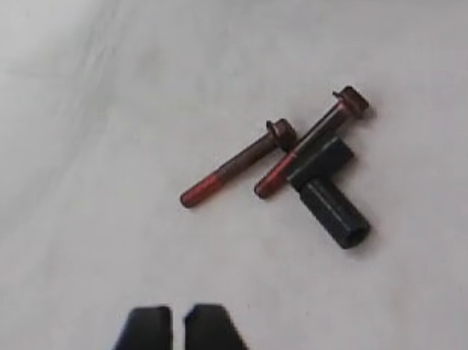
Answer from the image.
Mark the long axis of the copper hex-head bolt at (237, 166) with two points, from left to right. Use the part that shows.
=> (182, 205) and (292, 126)
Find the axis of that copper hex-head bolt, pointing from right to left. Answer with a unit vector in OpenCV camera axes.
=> [-0.78, 0.56, 0.27]
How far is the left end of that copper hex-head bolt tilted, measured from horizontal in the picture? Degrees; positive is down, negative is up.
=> 36
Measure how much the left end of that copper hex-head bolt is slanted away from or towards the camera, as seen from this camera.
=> Away by 15°
